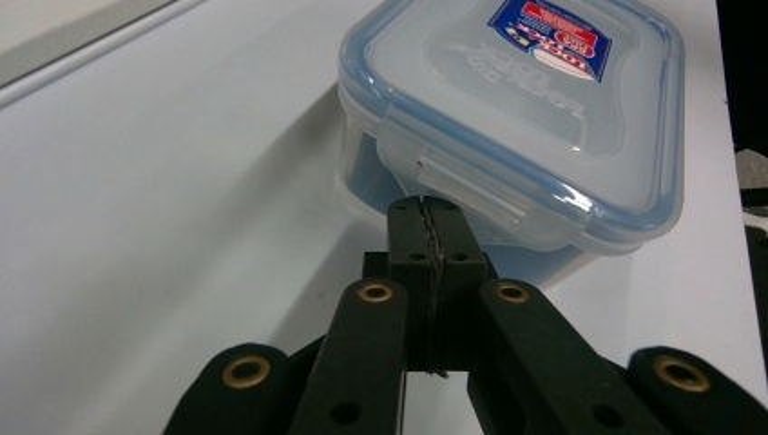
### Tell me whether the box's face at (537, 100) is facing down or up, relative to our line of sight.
Up

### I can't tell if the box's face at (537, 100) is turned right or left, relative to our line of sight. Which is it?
Right

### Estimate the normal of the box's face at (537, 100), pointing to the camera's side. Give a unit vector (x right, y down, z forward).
[0.22, -0.49, -0.84]

